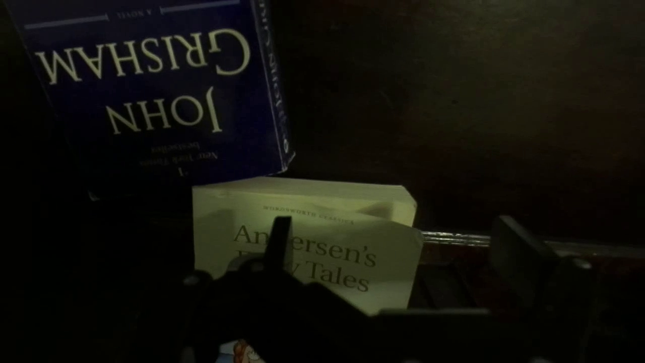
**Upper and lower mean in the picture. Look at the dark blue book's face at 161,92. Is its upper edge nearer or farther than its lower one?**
Nearer.

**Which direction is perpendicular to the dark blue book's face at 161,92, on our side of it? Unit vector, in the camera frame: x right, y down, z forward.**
(0.08, 0.47, -0.88)

